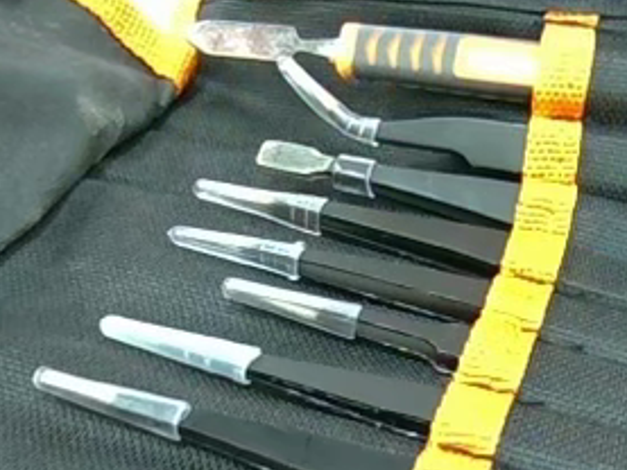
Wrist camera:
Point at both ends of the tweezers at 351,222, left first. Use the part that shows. 195,189 and 503,255
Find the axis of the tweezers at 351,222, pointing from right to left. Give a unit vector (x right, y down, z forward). (-0.93, -0.18, 0.33)
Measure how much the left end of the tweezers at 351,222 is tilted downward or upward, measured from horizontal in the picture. upward by 12 degrees
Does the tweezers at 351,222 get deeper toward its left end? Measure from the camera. yes
